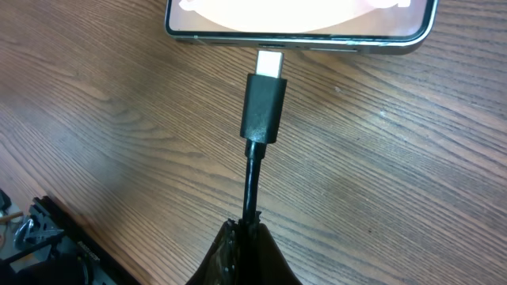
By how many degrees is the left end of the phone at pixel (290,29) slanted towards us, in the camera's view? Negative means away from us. -22
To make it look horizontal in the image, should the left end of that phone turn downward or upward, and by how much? turn it down by 1 degree
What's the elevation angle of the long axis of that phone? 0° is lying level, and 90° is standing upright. 1 degree
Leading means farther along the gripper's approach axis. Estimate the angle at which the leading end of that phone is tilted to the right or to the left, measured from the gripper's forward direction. left by 65 degrees
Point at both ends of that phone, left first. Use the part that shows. (165,26) and (430,33)
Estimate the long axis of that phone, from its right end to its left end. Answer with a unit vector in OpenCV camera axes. [-0.90, -0.20, 0.38]
